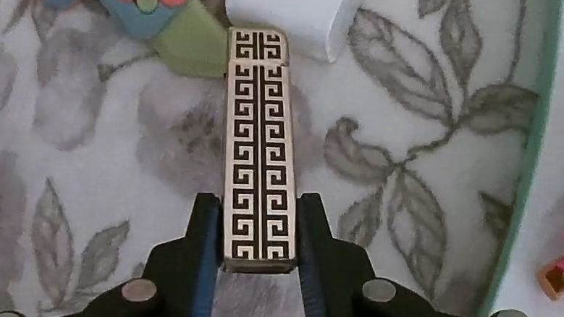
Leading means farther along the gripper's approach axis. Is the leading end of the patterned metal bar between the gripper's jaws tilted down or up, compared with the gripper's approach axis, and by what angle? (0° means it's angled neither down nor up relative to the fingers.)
40° up
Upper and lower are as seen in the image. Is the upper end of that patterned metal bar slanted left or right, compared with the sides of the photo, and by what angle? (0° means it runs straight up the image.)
1° left
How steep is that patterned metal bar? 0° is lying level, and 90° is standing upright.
15°
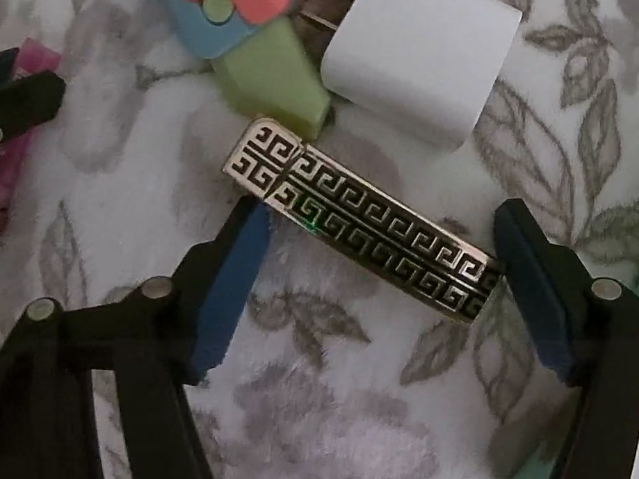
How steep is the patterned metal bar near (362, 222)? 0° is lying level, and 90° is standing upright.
3°
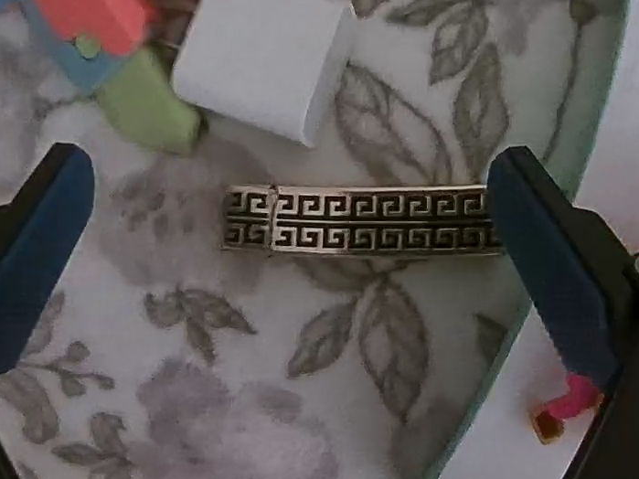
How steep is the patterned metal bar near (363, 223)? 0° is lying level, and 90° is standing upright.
1°
